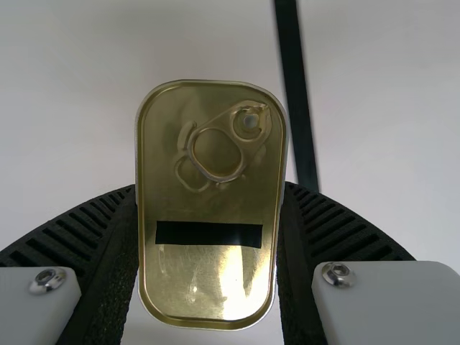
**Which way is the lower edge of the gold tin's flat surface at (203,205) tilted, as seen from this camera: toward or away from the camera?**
Away

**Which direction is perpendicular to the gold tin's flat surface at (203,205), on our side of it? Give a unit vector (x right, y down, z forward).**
[-0.02, 0.13, -0.99]

